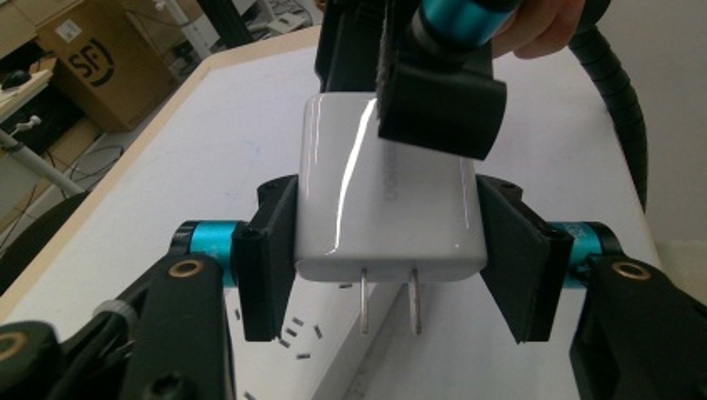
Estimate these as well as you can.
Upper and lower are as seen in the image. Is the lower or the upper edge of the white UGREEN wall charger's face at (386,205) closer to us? The lower edge
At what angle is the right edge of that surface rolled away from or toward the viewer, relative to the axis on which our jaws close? 0°
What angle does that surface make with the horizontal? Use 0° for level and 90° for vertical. 25°
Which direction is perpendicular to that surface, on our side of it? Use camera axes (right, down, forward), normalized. (0.00, -0.43, -0.90)
